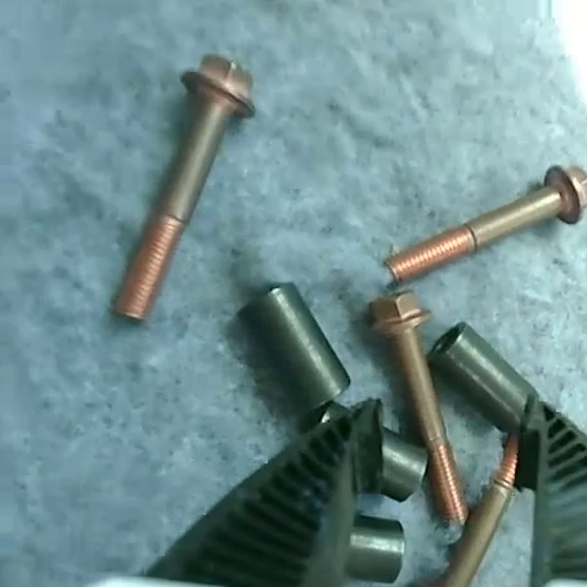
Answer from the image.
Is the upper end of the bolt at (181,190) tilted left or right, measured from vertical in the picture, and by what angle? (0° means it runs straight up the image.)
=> right by 22 degrees
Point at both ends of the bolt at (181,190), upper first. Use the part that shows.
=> (233,62) and (129,316)
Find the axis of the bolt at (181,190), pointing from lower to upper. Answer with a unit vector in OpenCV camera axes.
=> x=0.36, y=-0.93, z=0.02
